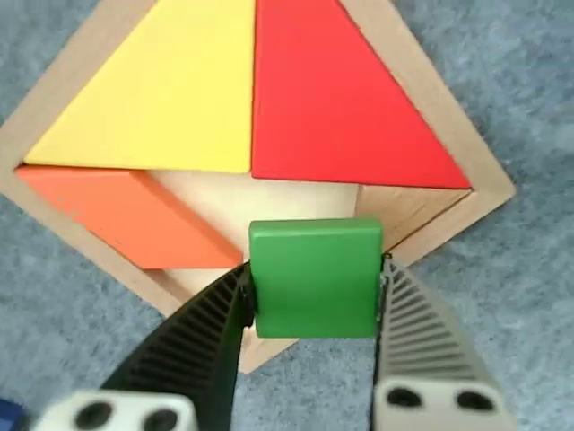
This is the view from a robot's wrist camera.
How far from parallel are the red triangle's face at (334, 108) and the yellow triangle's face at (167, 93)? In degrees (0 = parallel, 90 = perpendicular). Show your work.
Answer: Normal (right, down, forward): (0.01, 0.45, -0.89)
Other normal: (0.00, 0.46, -0.89)
Result: 1 degree
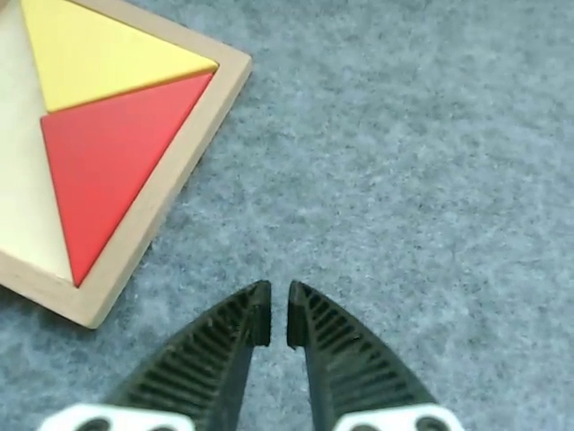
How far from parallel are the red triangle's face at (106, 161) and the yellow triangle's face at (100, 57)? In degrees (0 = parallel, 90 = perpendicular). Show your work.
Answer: Normal (right, down, forward): (0.04, -0.29, -0.96)
Other normal: (0.04, -0.31, -0.95)
Result: 1 degree
